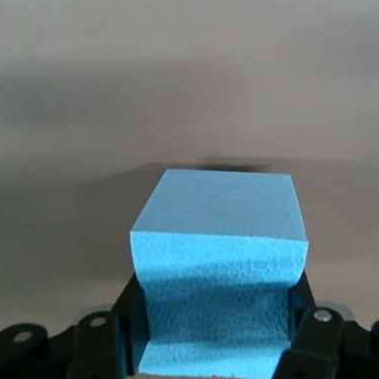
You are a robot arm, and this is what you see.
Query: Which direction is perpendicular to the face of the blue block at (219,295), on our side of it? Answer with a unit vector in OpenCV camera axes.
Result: x=-0.14, y=0.41, z=-0.90
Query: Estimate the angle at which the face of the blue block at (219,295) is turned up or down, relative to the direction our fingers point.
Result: down by 10 degrees
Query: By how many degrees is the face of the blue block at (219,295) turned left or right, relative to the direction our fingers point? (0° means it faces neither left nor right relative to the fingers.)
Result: left by 1 degree
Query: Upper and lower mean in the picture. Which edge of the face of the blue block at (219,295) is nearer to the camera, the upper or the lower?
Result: upper
